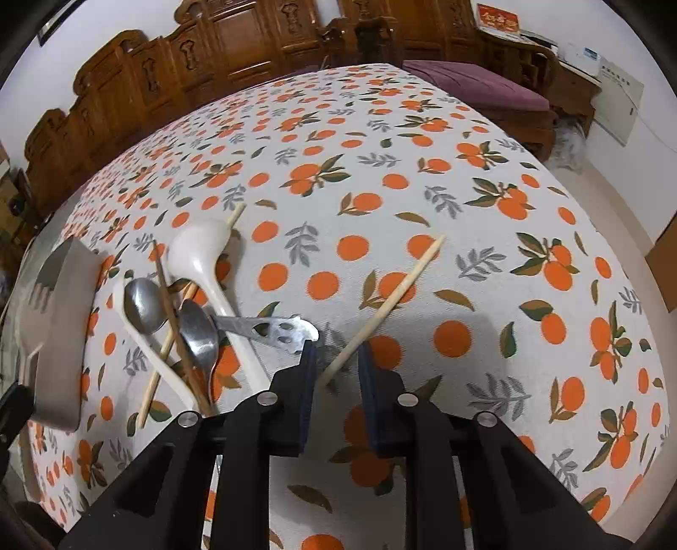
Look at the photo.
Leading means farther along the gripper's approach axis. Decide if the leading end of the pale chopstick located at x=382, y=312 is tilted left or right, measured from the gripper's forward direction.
Right
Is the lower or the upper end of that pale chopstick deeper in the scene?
Upper
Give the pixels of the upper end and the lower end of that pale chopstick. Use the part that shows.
x=444, y=235 and x=316, y=386
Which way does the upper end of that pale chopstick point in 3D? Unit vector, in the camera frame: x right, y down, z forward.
(0.66, -0.68, 0.32)
